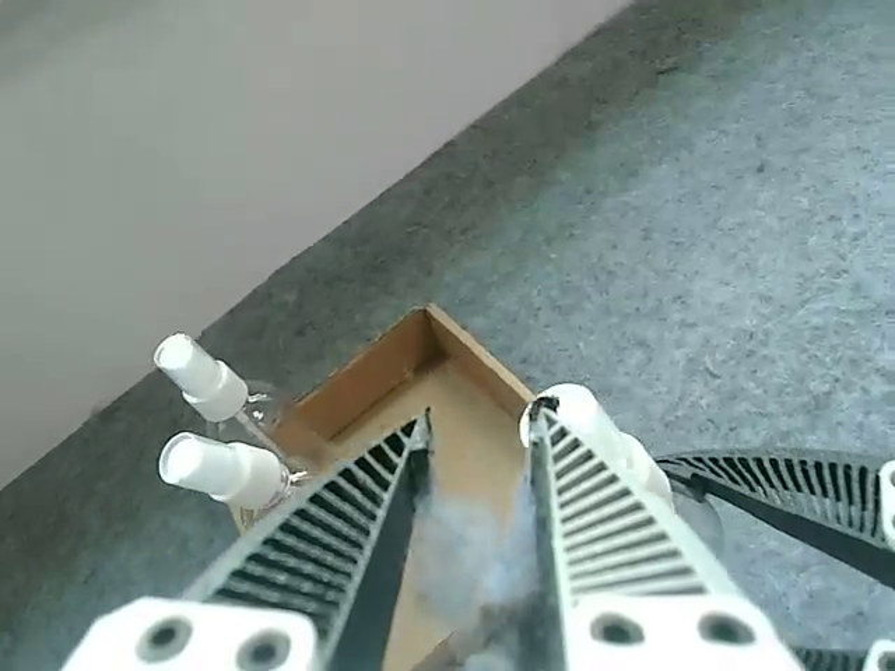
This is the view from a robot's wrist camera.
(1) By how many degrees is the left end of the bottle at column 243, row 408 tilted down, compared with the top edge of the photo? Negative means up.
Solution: -34
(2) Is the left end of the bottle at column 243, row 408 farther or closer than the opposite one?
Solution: closer
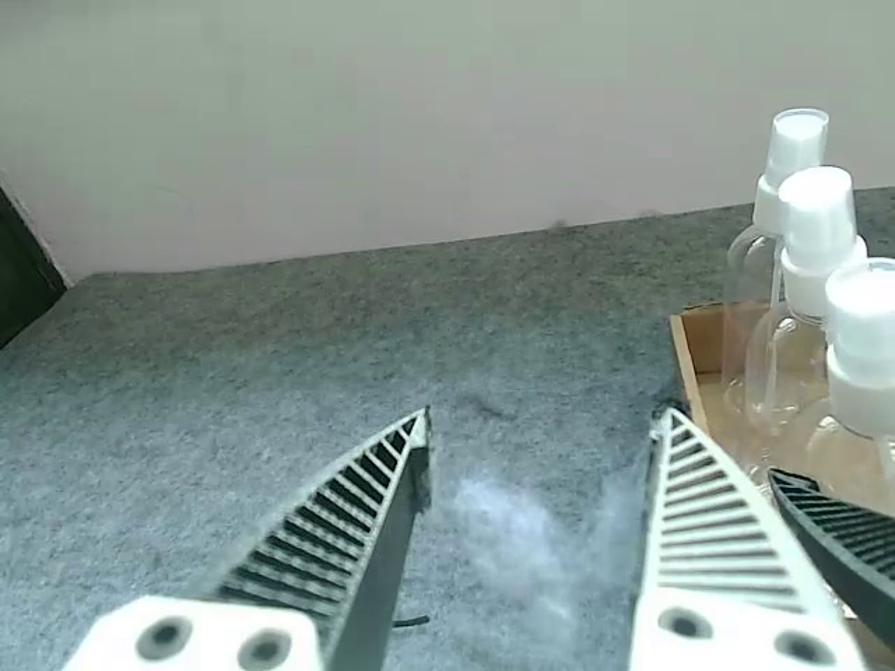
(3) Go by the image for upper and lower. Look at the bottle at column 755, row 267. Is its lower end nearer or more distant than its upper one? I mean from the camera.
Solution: more distant
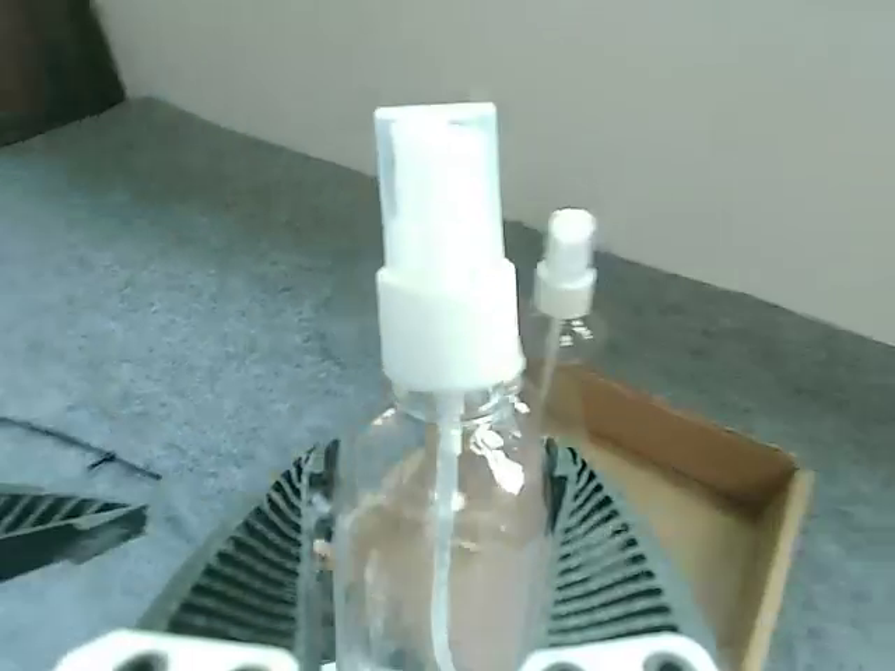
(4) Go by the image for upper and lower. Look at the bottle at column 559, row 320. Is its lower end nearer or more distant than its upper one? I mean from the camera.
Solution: more distant
